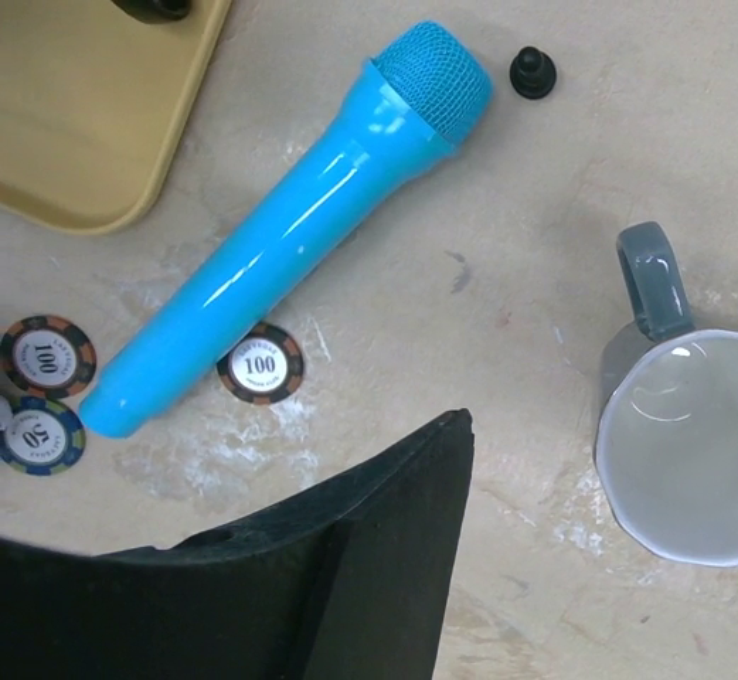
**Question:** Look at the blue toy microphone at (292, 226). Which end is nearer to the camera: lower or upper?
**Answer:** upper

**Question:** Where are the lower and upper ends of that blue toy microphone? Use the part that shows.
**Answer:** (95, 432) and (465, 47)

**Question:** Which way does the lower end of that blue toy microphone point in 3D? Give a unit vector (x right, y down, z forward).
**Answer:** x=-0.63, y=0.65, z=0.42

